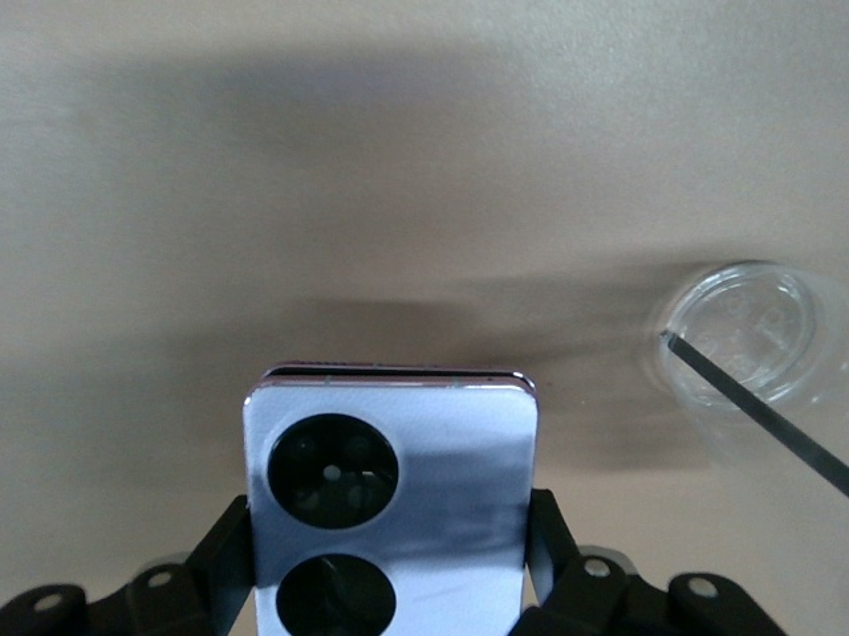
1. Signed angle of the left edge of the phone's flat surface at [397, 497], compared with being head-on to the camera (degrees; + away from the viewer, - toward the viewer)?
0
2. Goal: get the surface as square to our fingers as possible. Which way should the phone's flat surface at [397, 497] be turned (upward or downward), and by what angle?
Turn it upward by 6 deg
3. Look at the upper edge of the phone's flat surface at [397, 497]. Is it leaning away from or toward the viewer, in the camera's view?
Toward the viewer
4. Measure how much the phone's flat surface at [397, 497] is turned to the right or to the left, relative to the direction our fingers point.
To the right by 2 deg
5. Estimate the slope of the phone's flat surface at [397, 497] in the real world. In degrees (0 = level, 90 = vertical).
13 deg
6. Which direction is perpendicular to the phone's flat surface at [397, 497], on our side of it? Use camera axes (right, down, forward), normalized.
(0.04, 0.22, -0.97)
